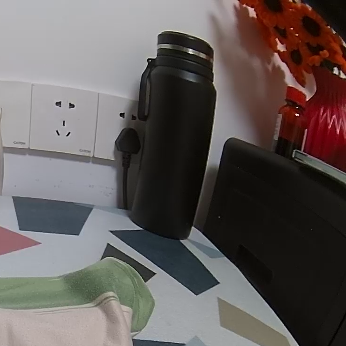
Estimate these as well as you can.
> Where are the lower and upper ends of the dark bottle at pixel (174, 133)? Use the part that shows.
(160, 235) and (175, 32)
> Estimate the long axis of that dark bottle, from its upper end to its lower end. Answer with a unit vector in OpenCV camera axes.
x=-0.19, y=0.98, z=0.10
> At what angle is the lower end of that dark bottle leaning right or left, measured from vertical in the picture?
4° left
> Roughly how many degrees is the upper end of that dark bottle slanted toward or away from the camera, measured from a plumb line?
2° away from the camera
